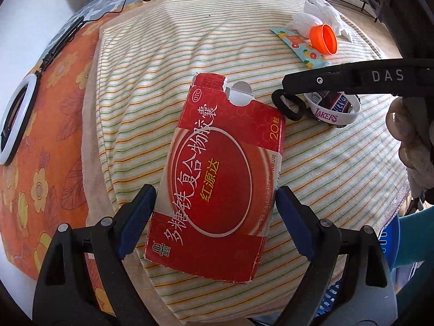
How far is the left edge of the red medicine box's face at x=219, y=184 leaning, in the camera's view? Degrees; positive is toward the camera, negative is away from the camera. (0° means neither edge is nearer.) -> 3
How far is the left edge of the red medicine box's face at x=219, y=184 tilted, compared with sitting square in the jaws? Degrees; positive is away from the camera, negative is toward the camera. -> -1
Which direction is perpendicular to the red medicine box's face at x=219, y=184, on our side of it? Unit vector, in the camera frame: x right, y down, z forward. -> x=0.04, y=-0.19, z=-0.98
